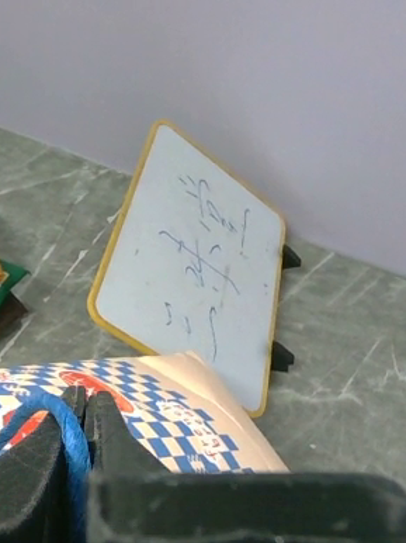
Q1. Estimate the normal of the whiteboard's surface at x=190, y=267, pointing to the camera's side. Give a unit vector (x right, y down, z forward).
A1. [0.66, -0.44, -0.61]

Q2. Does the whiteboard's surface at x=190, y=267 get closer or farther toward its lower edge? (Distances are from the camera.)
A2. Closer.

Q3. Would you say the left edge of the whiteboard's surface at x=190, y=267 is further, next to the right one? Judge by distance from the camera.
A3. No.

